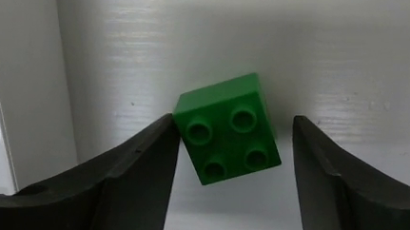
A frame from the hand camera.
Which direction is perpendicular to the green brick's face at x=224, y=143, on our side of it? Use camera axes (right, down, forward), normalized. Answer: [-0.15, 0.41, -0.90]
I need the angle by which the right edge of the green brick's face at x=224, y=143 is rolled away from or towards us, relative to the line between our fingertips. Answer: Towards us by 2°
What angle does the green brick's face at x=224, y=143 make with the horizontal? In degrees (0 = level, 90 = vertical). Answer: 4°
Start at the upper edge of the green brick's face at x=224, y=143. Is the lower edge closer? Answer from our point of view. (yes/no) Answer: No
